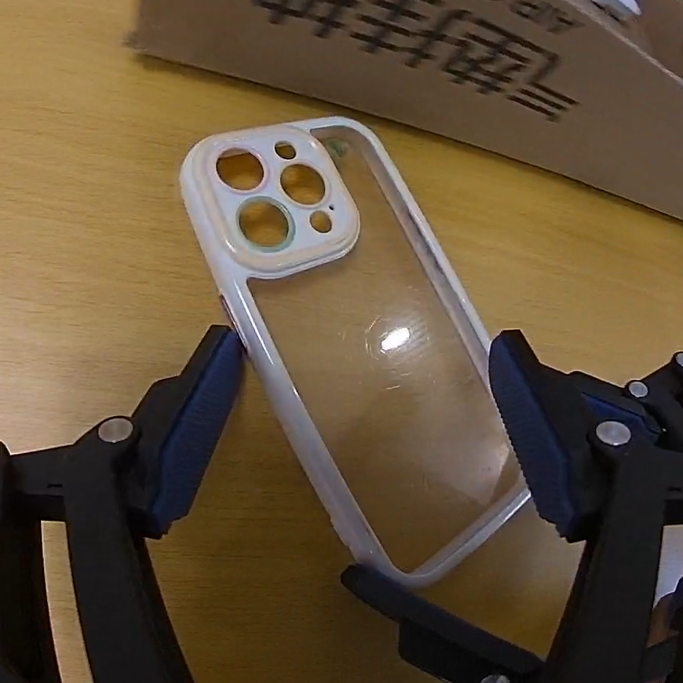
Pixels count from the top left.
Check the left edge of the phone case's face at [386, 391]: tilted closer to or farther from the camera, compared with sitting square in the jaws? Closer.
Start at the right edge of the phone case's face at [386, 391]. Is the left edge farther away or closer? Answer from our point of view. Closer.
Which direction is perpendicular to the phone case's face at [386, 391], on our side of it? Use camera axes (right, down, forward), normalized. (0.40, -0.22, -0.89)
